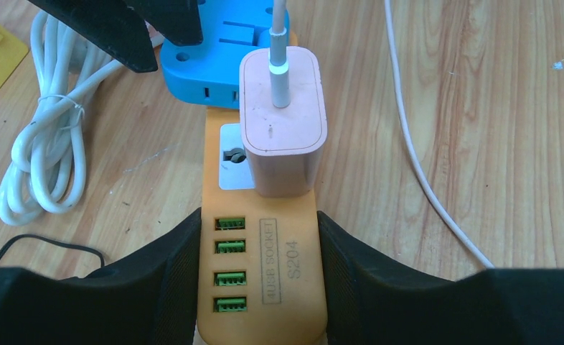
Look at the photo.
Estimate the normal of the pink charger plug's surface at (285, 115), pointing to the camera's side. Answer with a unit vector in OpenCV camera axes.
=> x=0.00, y=-0.36, z=-0.93
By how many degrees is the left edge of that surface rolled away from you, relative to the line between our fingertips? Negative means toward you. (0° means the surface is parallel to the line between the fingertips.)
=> 3
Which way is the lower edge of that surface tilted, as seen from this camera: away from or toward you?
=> Toward me.
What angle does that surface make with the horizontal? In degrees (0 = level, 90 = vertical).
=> 15°.
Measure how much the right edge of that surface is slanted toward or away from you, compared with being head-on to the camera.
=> Away from me by 1°.
